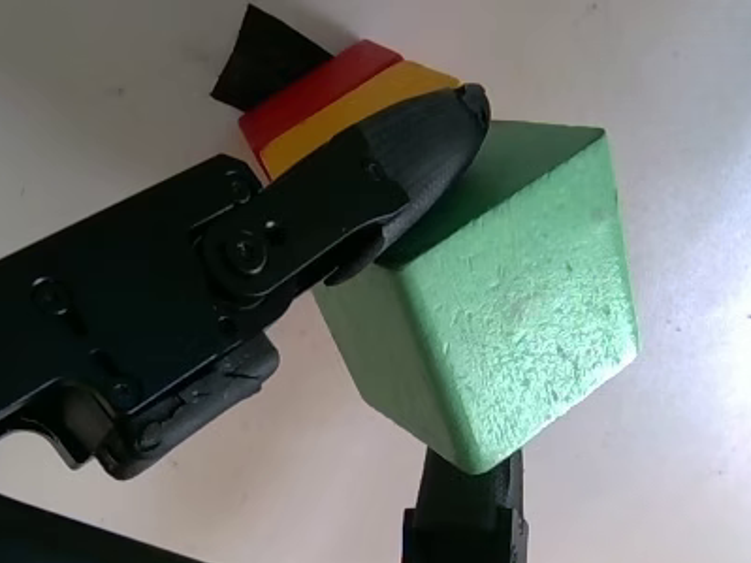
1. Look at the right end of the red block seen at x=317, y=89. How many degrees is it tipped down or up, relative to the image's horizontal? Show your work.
Ends: right x=394, y=41; left x=244, y=136
Result: 32 degrees up
